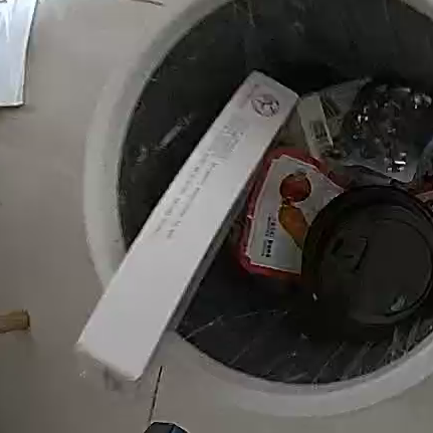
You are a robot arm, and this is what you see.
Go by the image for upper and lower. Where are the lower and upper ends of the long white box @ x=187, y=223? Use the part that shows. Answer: x=104, y=372 and x=280, y=81
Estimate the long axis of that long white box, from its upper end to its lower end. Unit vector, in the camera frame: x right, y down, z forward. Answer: (-0.46, 0.76, -0.47)
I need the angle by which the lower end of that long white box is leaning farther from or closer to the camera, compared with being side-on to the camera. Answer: Closer by 28 deg.
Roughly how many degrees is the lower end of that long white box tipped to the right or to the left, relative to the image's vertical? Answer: Left by 31 deg.
